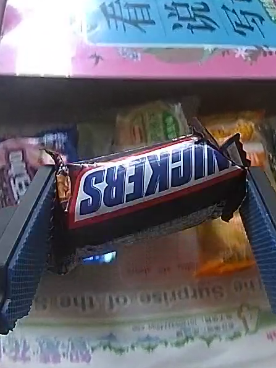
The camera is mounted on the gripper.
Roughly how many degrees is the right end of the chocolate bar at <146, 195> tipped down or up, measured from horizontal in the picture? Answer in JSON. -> {"direction": "up", "degrees": 16}
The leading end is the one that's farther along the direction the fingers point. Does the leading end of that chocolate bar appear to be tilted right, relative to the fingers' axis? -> yes
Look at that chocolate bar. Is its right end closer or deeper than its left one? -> deeper
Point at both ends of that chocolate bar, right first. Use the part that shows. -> <247, 162> and <43, 222>
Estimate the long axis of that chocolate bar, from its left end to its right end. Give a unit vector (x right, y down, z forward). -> (0.95, -0.27, 0.14)
